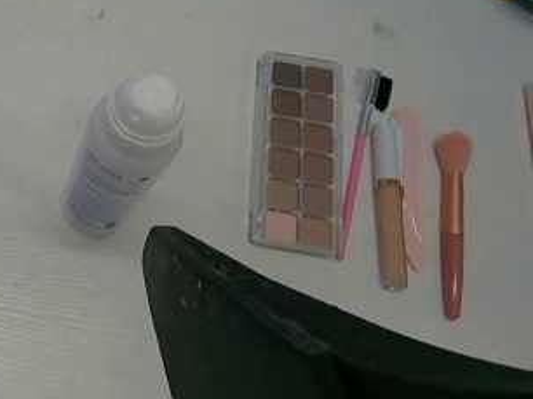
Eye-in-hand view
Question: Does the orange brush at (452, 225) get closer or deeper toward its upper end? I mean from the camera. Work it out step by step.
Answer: Ends: upper (454, 133); lower (451, 319)
Axis, lower to upper (right, down, forward): x=0.11, y=-0.93, z=0.35
Result: Deeper.

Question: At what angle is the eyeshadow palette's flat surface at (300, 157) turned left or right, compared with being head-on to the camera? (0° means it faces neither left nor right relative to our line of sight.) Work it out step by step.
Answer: Normal (right, down, forward): x=0.36, y=-0.29, z=-0.89
Result: Right by 24°.

